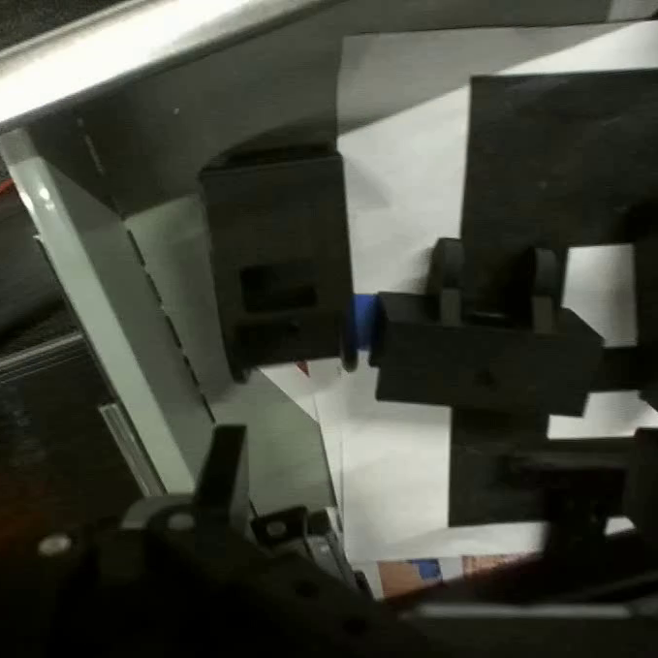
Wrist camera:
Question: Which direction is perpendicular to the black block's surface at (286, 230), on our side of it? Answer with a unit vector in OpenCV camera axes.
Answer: (0.05, 0.32, -0.95)

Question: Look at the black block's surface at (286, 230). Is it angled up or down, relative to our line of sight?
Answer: down

